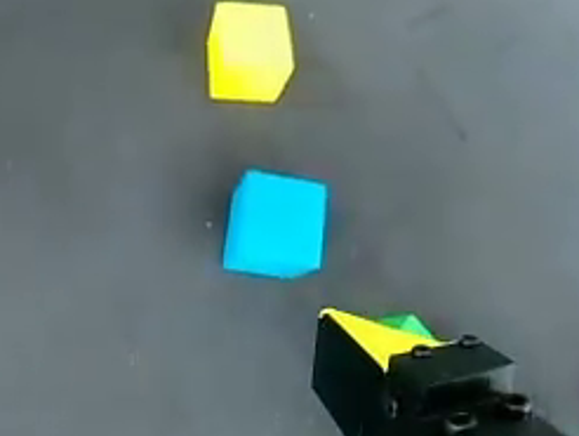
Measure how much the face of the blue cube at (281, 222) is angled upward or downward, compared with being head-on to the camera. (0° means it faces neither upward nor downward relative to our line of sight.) upward by 13 degrees
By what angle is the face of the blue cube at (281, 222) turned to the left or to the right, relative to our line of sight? to the right by 15 degrees
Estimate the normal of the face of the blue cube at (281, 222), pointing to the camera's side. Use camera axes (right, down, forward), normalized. (0.27, -0.23, -0.94)
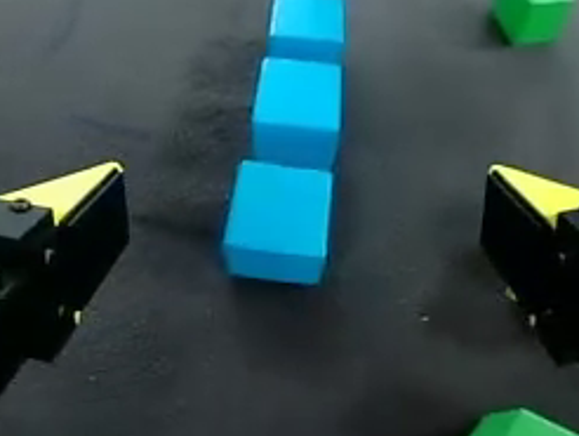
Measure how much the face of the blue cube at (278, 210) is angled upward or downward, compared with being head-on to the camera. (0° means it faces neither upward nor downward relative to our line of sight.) upward by 25 degrees
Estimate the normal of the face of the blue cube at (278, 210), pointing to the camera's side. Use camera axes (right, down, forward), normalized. (0.04, -0.40, -0.91)
